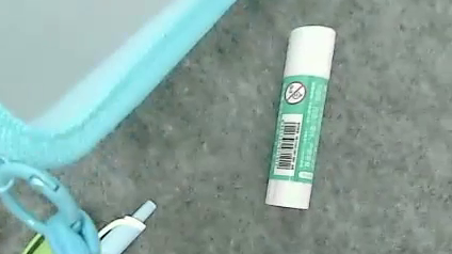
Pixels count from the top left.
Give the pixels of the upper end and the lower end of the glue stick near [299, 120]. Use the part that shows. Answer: [314, 26] and [285, 207]
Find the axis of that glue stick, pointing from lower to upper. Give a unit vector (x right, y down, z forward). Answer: (0.12, -0.98, 0.13)
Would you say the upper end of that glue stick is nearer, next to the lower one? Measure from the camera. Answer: No.
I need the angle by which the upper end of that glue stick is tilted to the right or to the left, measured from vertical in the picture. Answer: 9° to the right.
